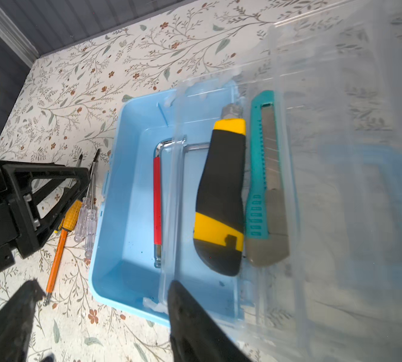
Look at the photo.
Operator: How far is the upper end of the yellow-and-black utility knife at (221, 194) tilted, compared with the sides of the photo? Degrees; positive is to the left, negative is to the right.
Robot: -7
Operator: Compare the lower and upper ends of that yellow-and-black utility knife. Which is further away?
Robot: the upper end
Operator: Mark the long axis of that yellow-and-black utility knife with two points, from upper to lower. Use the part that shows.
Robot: (230, 118) and (212, 271)
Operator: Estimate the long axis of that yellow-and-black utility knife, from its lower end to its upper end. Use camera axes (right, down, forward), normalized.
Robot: x=0.14, y=-0.91, z=0.39
